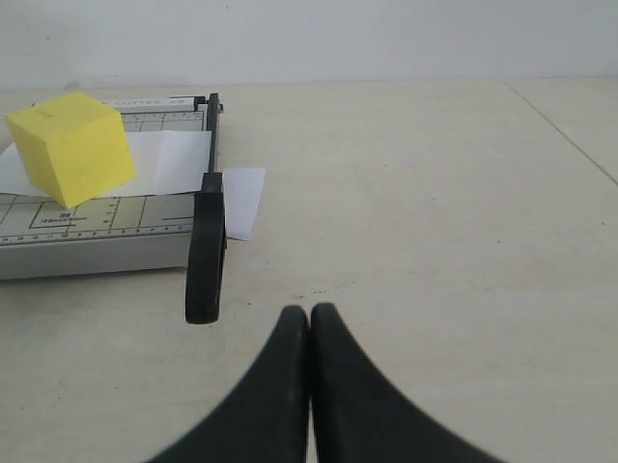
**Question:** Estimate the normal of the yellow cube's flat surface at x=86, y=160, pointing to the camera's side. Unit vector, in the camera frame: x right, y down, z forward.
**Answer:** [0.78, 0.42, -0.46]

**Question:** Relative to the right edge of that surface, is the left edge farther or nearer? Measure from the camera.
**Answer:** Nearer

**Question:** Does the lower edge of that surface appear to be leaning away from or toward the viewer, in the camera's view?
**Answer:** Away

